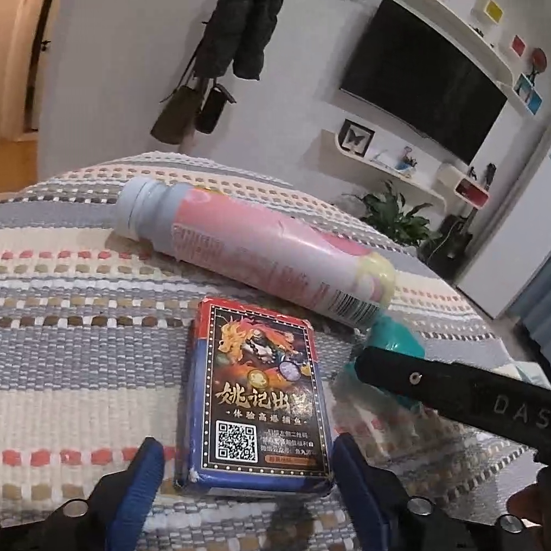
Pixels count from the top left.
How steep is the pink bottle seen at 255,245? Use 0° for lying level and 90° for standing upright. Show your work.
Ends: left 118,199; right 388,305
Axis, right to left (right, down, forward): (-0.92, -0.38, -0.06)
Up: (0.37, -0.75, -0.55)
Result: 2 degrees
